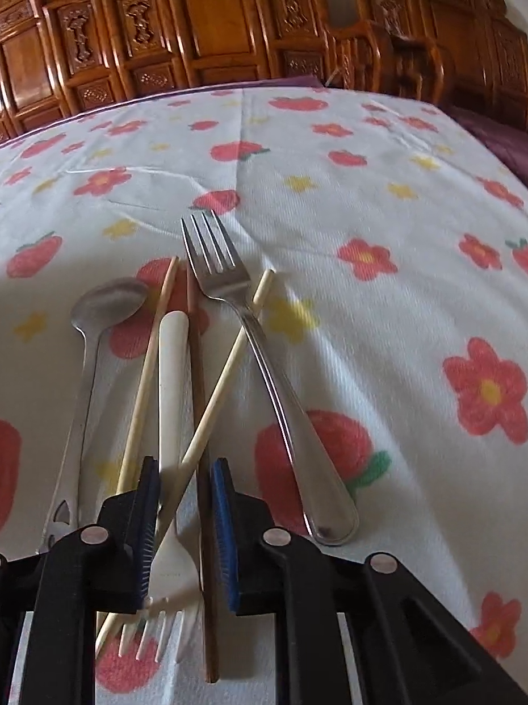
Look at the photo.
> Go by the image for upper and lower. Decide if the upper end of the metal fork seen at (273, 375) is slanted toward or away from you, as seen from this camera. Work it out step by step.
Ends: upper (190, 214); lower (341, 543)
Axis, lower to upper (right, down, forward): (-0.37, -0.77, 0.53)
Result: Away from me.
